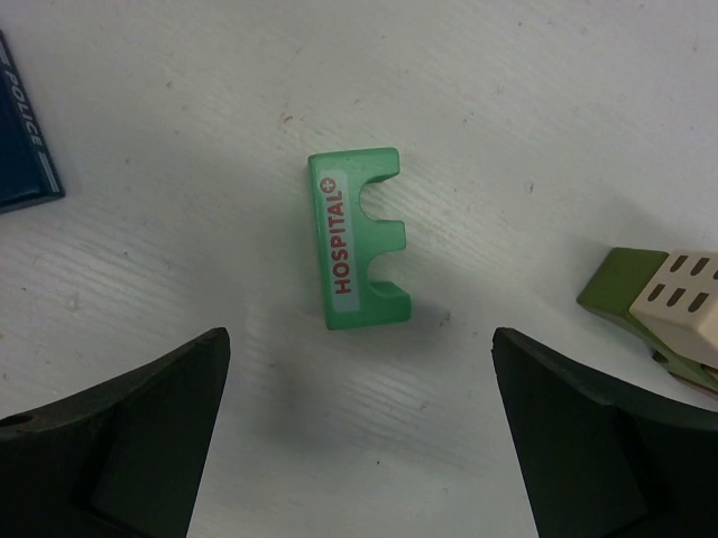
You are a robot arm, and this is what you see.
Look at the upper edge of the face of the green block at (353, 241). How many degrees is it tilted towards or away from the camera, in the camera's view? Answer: towards by 4 deg
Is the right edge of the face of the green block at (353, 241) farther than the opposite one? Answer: yes
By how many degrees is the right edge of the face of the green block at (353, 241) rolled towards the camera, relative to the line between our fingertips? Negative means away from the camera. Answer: -10
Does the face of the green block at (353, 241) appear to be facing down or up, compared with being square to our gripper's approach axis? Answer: up
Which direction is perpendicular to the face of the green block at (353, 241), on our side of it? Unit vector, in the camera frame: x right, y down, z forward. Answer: x=0.16, y=0.13, z=-0.98
